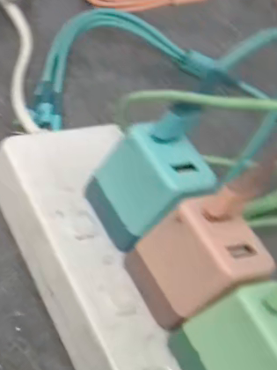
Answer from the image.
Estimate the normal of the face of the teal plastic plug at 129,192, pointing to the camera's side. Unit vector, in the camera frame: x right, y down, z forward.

[-0.72, 0.09, -0.69]

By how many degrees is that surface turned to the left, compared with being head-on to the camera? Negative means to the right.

47

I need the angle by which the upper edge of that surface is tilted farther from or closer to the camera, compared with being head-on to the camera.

Closer by 8 degrees.

